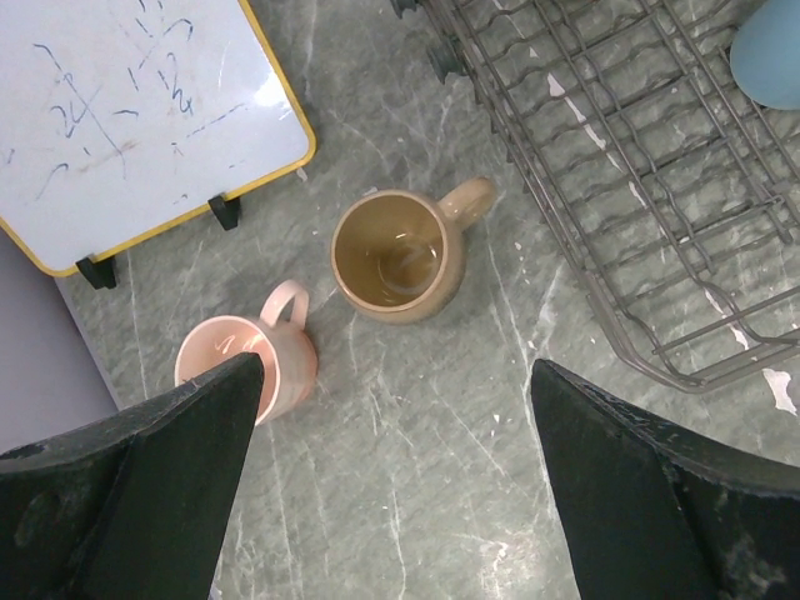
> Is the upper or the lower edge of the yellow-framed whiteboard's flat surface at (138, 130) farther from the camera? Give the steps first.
Normal (right, down, forward): x=0.04, y=0.49, z=-0.87
Result: Lower
